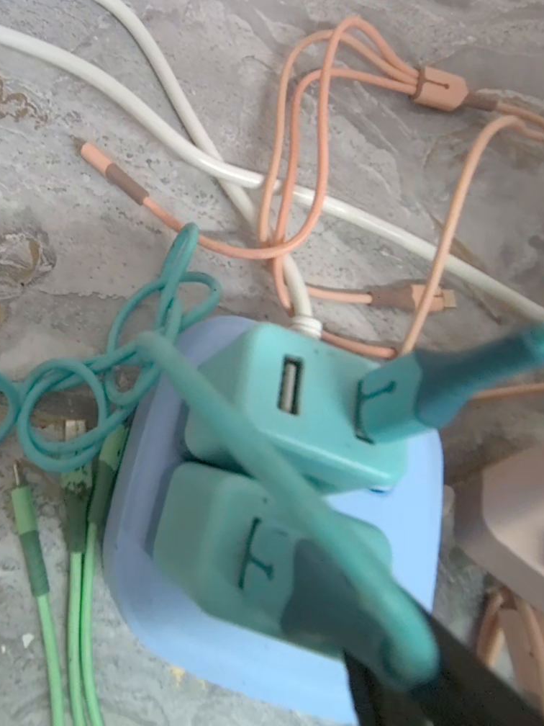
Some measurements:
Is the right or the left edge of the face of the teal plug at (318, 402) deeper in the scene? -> Right
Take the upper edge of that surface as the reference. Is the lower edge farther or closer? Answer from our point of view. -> Closer
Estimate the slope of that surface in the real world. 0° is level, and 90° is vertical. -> 7°
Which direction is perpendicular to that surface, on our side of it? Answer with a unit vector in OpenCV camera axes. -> x=0.41, y=-0.27, z=-0.87
